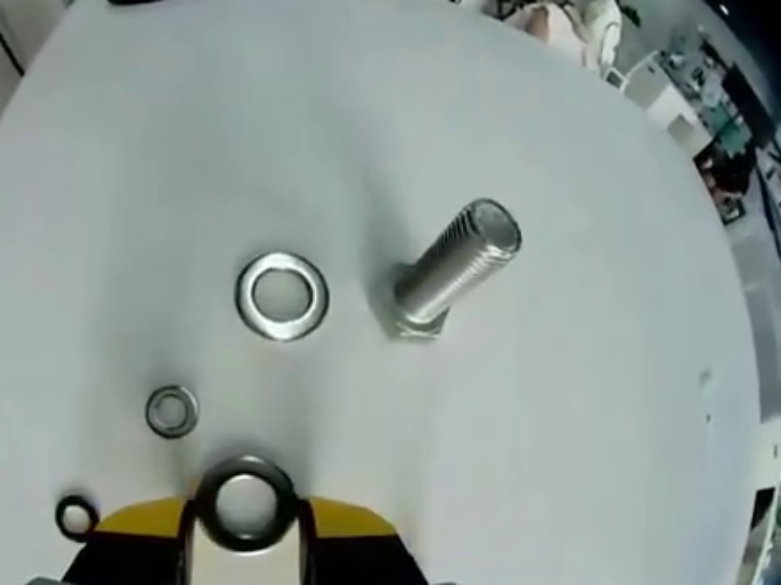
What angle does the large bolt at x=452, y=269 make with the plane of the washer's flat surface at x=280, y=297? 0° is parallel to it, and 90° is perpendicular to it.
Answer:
86 degrees
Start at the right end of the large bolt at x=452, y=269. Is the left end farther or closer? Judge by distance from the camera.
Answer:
Farther
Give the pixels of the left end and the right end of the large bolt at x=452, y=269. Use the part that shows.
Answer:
x=393, y=325 and x=508, y=213
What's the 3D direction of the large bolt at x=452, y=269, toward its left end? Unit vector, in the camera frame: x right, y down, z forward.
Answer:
x=-0.39, y=0.43, z=0.81
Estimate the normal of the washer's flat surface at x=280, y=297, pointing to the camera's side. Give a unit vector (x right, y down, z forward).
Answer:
x=0.38, y=-0.37, z=-0.85
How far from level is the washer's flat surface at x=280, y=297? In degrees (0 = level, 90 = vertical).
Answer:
0 degrees
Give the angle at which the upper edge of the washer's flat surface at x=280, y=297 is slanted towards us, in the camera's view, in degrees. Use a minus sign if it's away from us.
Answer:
-21
